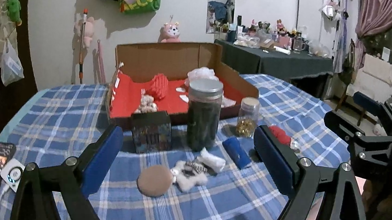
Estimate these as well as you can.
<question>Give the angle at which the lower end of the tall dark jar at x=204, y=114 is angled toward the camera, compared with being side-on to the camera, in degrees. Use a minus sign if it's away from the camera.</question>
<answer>-32</answer>
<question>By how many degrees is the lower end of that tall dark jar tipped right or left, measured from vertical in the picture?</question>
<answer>5 degrees left</answer>
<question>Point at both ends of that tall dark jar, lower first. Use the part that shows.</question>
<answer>x=200, y=152 and x=206, y=76</answer>
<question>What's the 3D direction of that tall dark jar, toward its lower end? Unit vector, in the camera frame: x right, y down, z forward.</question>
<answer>x=-0.04, y=0.88, z=0.48</answer>
